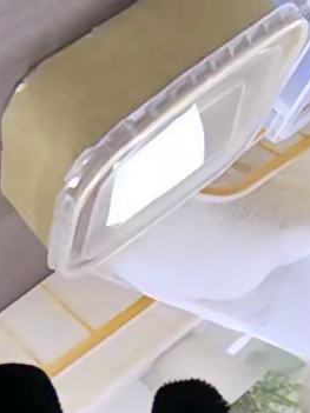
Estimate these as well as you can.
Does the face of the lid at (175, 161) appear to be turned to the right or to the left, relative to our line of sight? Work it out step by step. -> Normal (right, down, forward): x=0.69, y=0.65, z=-0.32
Result: to the right
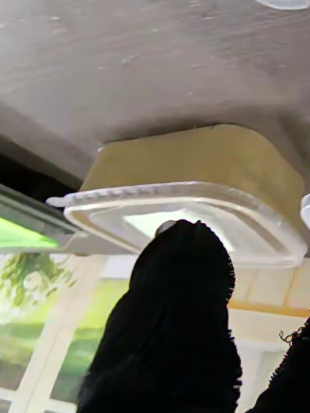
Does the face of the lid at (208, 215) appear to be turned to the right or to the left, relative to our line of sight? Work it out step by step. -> Normal (right, down, forward): x=-0.33, y=0.89, z=-0.30
Result: to the left
